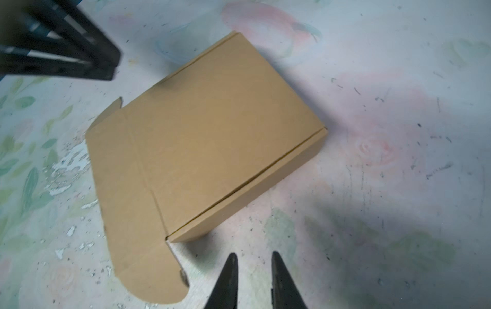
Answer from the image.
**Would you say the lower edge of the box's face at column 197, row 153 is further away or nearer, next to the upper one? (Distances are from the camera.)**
Nearer

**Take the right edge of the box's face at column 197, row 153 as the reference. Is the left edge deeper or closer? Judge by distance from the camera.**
Deeper

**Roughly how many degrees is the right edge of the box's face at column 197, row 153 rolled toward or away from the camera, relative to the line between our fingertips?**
Toward by 10 deg

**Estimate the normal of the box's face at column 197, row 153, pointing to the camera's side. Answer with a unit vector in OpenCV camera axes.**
x=-0.20, y=-0.34, z=-0.92

